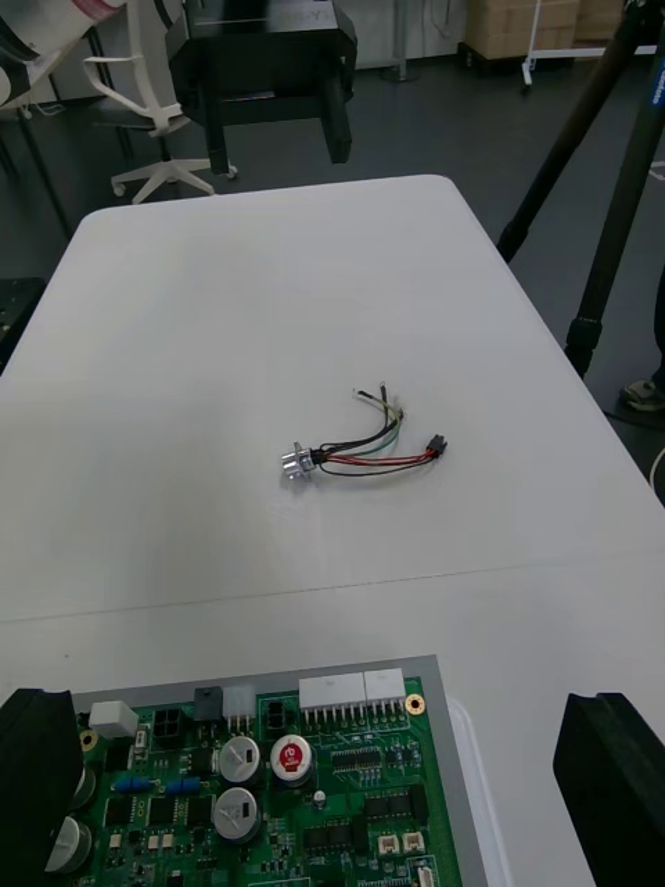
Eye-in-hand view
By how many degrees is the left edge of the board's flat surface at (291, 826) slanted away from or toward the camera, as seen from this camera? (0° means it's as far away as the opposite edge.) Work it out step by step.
Normal (right, down, forward): (-0.07, -0.67, -0.74)
Result: 7 deg away
